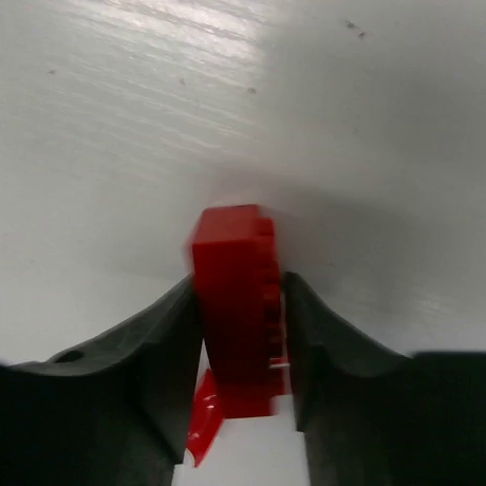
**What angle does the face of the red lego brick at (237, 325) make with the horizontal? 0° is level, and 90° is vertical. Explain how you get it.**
Normal (right, down, forward): (-0.08, 0.45, -0.89)
Up: (-0.12, 0.39, -0.91)
Result: 5 degrees

